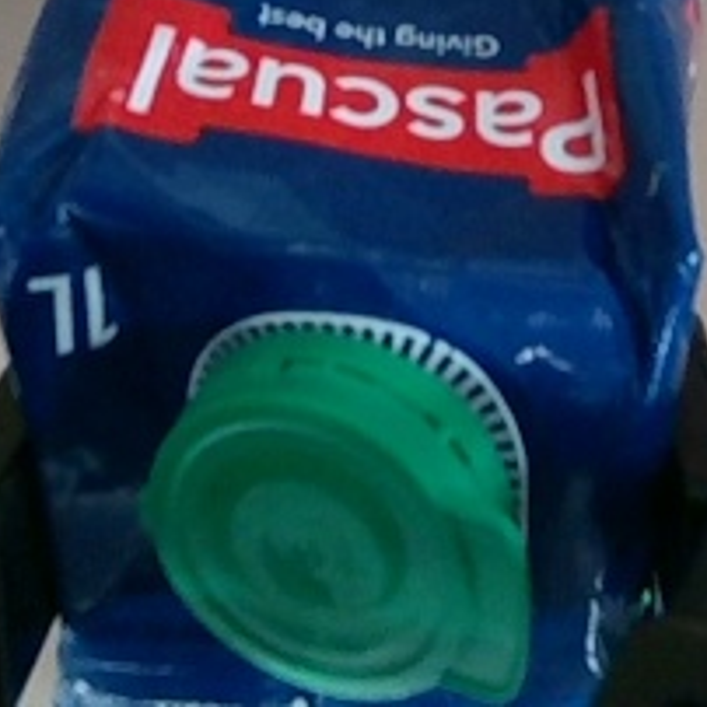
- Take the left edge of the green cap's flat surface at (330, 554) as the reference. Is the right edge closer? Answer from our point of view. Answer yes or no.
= yes
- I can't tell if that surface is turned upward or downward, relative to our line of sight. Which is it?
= downward
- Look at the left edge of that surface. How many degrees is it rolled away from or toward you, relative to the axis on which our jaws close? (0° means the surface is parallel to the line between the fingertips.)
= away from me by 9 degrees
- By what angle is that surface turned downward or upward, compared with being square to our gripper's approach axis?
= downward by 15 degrees
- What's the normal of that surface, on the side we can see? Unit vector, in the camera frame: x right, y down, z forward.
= (-0.20, 0.65, -0.74)
